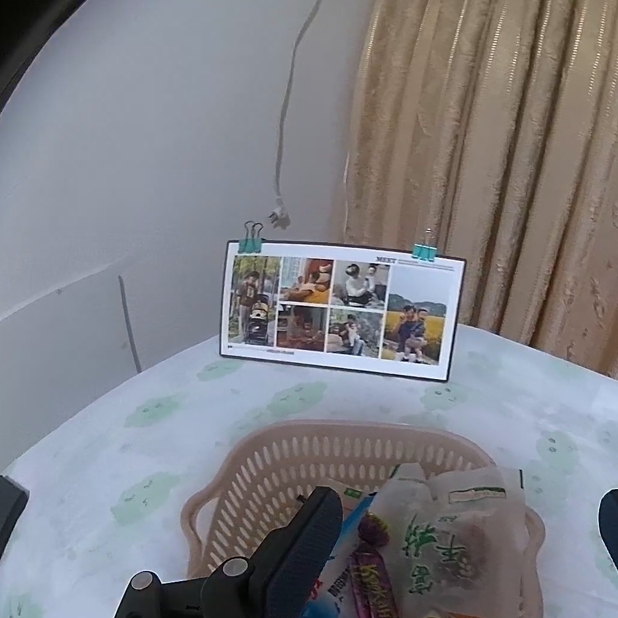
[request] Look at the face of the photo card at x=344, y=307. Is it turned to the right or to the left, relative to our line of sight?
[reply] Left
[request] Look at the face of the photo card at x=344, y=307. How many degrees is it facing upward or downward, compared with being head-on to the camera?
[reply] 3° down
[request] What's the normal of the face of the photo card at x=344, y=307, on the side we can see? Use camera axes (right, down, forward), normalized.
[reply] [-0.30, 0.06, -0.95]
